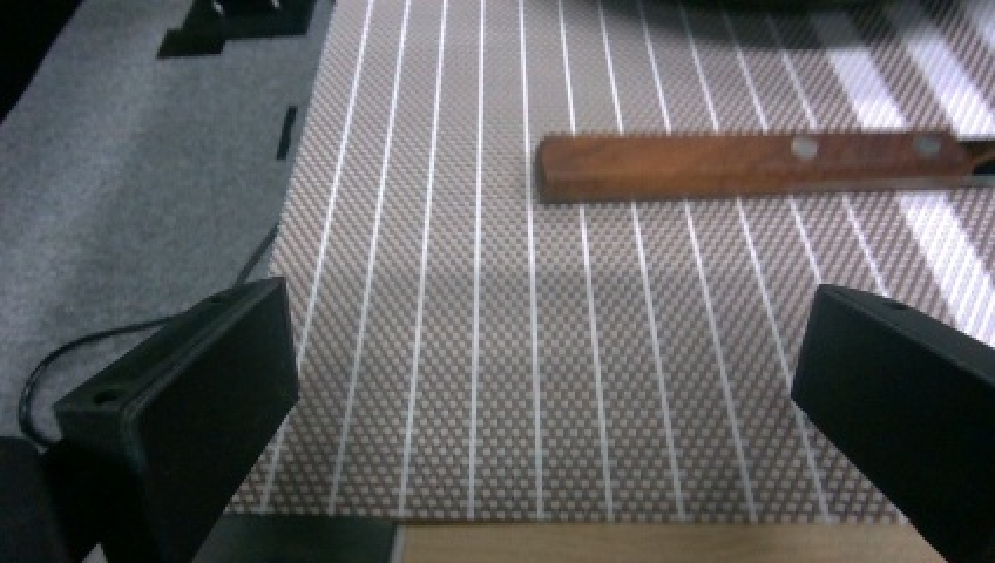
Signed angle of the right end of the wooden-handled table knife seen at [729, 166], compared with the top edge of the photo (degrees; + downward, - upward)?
-2
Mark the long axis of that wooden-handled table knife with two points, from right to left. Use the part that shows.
[994, 156] and [538, 172]
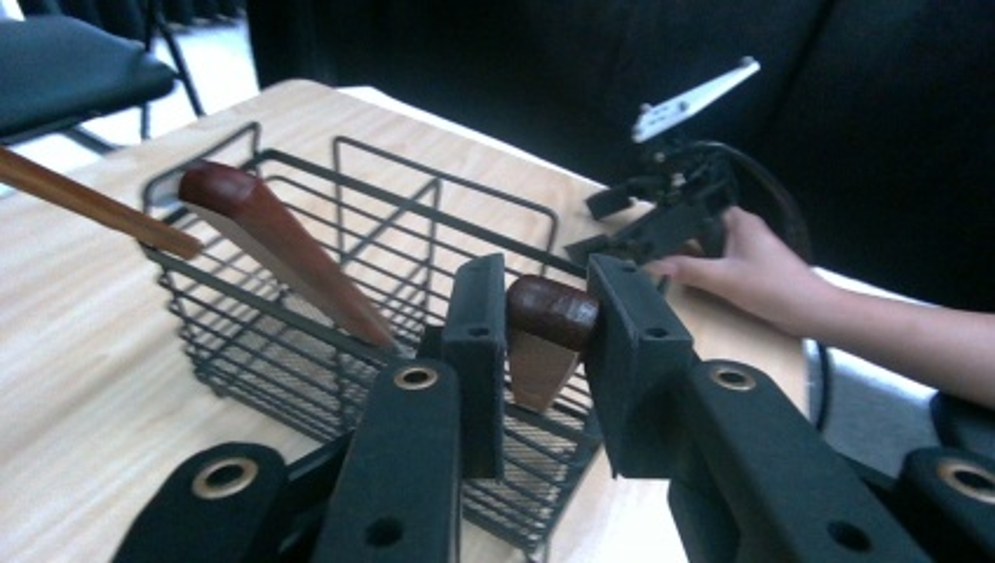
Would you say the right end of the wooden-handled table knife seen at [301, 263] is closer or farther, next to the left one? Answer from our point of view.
farther
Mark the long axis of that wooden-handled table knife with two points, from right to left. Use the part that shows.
[393, 350] and [196, 164]
